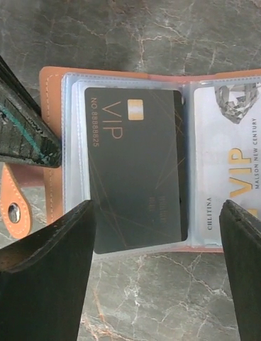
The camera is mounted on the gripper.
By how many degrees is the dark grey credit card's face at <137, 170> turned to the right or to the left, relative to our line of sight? Right by 17°.
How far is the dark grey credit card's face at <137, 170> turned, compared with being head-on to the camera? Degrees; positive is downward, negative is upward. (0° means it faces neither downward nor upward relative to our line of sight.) -1
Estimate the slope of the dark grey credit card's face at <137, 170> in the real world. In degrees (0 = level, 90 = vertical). 33°.
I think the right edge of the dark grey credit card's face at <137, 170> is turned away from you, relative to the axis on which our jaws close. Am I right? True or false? True.
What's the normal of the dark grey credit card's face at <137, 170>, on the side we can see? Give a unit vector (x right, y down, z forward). (0.27, -0.01, -0.96)
